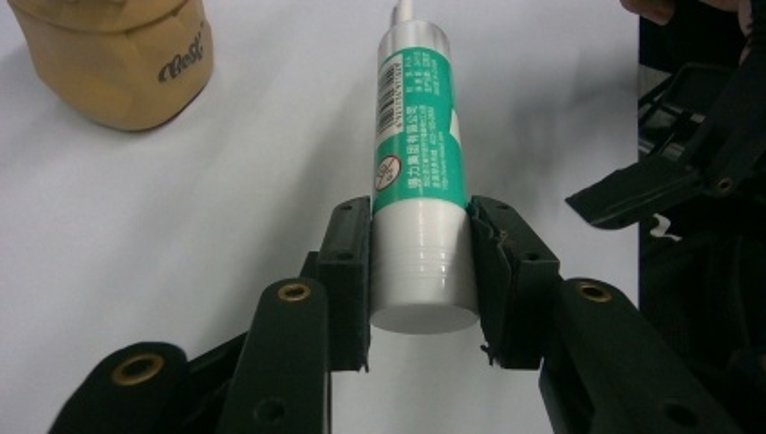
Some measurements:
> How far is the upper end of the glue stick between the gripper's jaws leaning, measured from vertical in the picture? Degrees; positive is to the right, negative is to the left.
-3
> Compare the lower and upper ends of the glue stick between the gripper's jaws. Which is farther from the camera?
The upper end
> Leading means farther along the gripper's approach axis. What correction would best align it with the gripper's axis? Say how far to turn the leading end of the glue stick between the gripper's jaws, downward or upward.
Turn it 43 deg downward
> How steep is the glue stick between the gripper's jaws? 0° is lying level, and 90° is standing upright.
2 deg
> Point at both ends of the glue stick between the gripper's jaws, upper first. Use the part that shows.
408,1 and 425,333
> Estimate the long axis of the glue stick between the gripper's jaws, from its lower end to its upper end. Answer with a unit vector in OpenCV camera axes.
(0.00, -0.87, 0.49)
